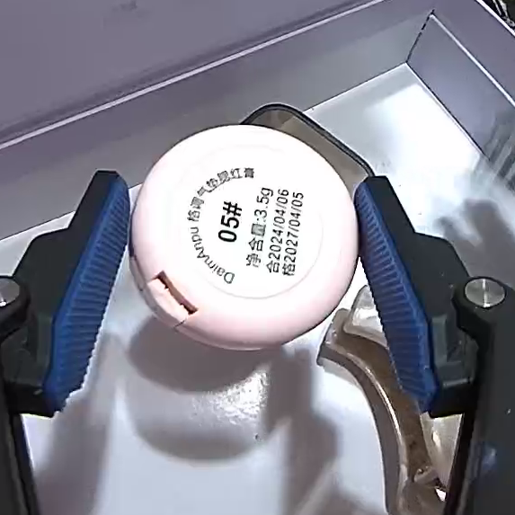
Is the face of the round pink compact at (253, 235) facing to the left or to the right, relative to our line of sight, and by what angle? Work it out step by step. Normal (right, down, forward): (0.21, -0.23, -0.95)
Result: 12° right
